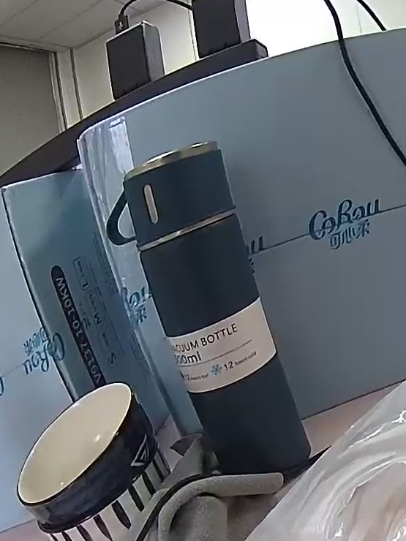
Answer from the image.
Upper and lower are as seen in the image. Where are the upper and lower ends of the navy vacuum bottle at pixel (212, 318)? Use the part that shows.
(167, 152) and (276, 482)
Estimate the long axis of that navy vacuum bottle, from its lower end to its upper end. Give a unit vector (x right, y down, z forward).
[-0.34, -0.94, -0.11]
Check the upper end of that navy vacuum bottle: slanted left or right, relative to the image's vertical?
Left
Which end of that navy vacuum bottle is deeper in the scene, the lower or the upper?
The lower end
